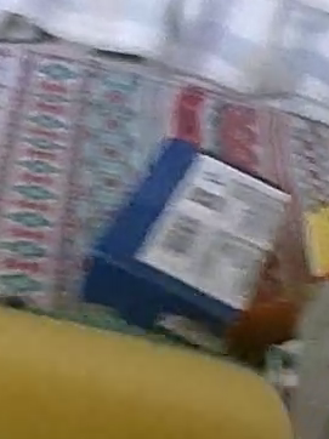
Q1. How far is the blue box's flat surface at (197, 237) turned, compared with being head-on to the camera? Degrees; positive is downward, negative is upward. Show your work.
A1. Normal (right, down, forward): (0.28, -0.74, -0.61)
Result: -50

